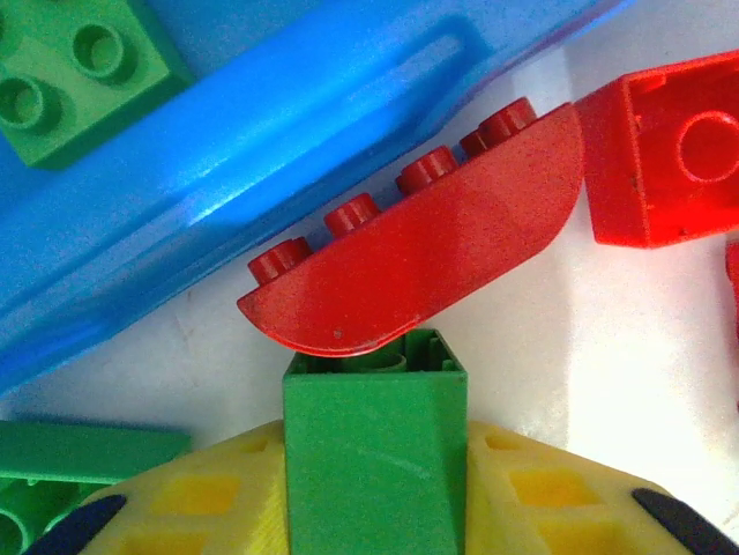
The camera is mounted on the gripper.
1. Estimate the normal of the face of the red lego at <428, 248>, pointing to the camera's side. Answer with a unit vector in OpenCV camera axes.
(0.02, 0.13, -0.99)
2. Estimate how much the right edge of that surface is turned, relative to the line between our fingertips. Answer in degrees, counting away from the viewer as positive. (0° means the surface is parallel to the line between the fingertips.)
2
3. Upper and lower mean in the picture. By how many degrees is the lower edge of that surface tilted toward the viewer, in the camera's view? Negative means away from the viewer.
-4
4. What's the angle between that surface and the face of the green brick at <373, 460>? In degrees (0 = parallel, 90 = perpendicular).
5 degrees.
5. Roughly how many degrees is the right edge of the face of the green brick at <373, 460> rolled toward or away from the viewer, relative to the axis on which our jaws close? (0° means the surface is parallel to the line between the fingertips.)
3 degrees away.
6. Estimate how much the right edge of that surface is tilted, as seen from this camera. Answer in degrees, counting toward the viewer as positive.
-2
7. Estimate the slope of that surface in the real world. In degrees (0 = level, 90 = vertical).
5 degrees.
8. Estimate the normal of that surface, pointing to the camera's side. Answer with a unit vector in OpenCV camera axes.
(0.03, 0.04, -1.00)
